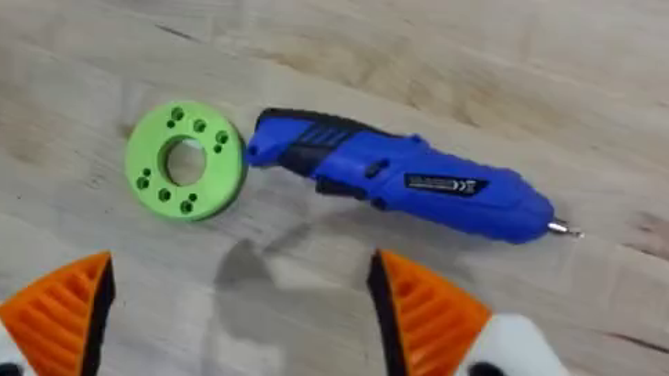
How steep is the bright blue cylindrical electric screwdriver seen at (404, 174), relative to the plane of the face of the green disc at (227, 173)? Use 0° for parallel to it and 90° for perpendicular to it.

3 deg

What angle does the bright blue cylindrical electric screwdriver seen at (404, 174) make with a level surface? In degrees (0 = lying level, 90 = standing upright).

3 deg

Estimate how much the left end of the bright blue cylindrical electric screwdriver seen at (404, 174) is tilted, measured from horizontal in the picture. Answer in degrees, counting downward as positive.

-18

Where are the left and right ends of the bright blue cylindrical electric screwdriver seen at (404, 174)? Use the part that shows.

(254, 124) and (581, 234)

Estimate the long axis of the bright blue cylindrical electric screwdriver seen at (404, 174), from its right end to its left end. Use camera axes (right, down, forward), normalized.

[-0.94, -0.34, 0.04]

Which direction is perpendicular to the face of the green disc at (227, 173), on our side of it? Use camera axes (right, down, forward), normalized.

[0.04, -0.07, -1.00]

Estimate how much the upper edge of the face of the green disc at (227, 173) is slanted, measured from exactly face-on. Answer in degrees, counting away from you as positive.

6

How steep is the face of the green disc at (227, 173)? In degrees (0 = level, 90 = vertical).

0 deg

